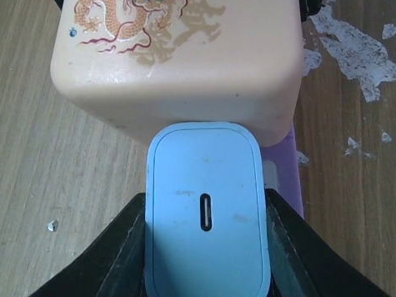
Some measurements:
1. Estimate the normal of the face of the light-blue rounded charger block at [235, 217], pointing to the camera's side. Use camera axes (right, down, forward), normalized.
[-0.02, -0.18, -0.98]
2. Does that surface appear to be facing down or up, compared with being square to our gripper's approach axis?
Up
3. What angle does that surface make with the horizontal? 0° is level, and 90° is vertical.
4 deg
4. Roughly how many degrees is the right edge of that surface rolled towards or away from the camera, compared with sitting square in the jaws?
0 deg
